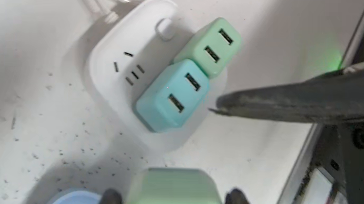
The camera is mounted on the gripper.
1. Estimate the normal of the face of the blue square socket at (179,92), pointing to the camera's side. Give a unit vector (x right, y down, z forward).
(0.44, -0.07, -0.90)
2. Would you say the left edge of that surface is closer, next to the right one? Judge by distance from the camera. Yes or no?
yes
